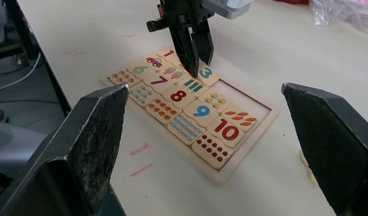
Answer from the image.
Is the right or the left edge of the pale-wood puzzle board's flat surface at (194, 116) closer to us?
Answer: the left edge
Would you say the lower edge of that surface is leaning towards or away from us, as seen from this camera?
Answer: towards us
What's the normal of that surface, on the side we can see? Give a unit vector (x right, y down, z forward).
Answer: x=0.08, y=-0.69, z=-0.72
